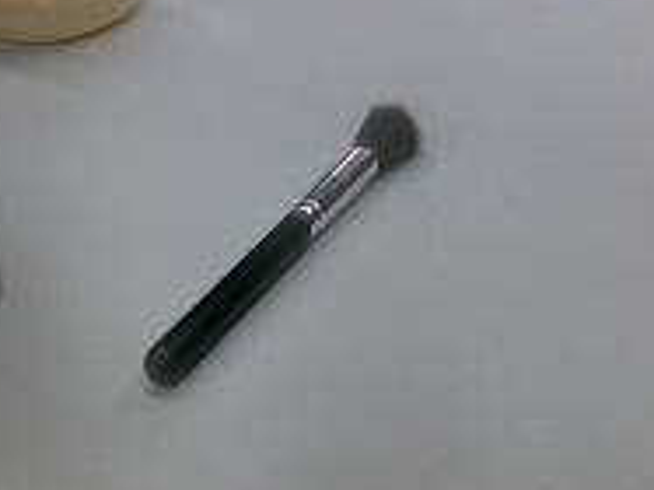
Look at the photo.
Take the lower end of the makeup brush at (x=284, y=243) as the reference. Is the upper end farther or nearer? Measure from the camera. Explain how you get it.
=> Ends: upper (x=409, y=115); lower (x=151, y=379)
Axis, lower to upper (right, down, forward): (0.54, -0.58, 0.61)
Result: Farther.
